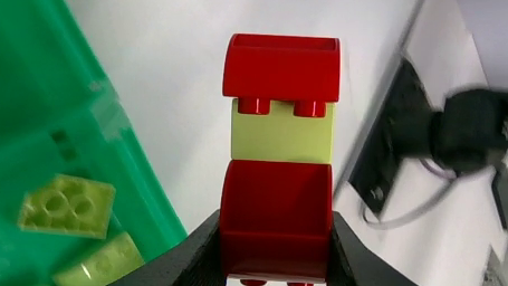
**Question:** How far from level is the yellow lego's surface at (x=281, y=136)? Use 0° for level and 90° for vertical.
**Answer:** 46 degrees

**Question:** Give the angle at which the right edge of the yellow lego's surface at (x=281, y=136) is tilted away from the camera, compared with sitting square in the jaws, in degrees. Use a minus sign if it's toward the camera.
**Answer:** 4

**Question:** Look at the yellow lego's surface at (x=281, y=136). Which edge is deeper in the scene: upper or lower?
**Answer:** Lower

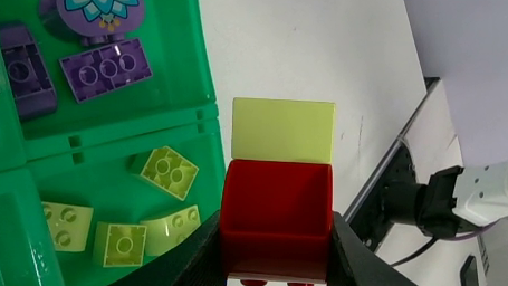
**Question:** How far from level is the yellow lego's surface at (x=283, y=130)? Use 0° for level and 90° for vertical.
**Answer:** 53 degrees

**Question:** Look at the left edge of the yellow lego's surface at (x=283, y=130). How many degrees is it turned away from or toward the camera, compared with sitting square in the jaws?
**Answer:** 2 degrees away

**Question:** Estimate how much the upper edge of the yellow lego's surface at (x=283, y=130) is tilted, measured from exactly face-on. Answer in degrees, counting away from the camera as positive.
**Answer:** -1

